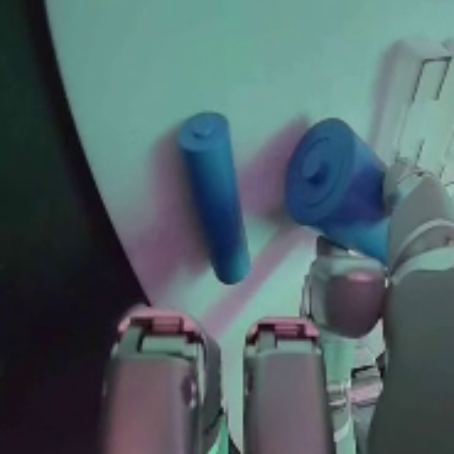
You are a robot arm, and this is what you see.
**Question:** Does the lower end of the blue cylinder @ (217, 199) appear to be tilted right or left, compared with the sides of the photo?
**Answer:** right

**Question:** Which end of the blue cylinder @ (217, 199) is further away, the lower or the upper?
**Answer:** the lower end

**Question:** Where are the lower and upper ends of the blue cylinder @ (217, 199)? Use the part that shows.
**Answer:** (237, 283) and (200, 113)

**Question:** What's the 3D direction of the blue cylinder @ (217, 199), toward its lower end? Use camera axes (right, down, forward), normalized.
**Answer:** [0.20, 0.68, 0.71]

